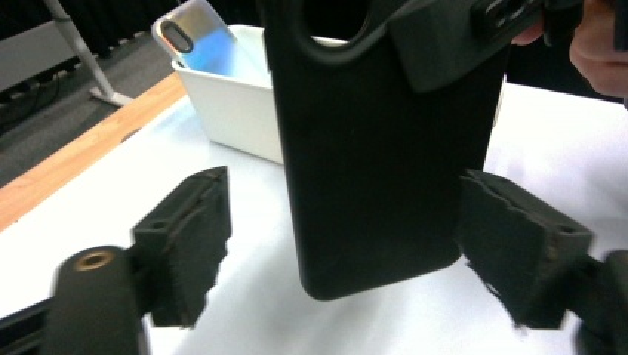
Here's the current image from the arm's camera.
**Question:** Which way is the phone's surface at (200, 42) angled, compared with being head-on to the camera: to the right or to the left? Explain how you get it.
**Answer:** Normal (right, down, forward): x=0.79, y=-0.09, z=-0.60
Result: to the right

